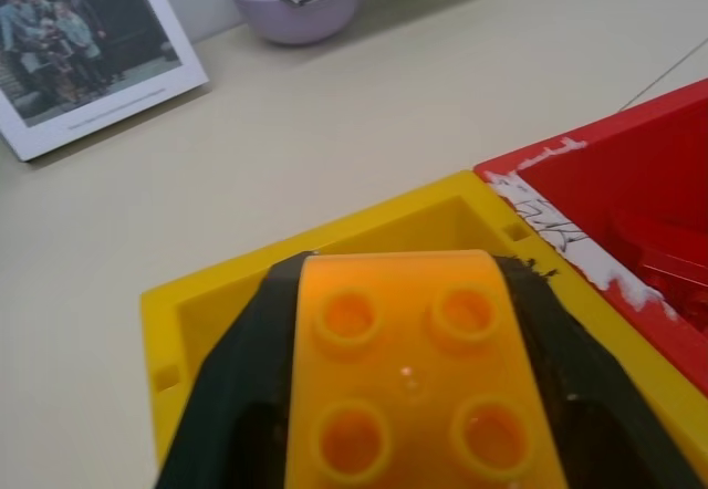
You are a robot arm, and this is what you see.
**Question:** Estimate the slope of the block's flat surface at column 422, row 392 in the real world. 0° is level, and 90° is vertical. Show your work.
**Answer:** Normal (right, down, forward): [0.02, -0.46, -0.89]
Up: [-0.13, -0.65, -0.75]
Result: 16°.

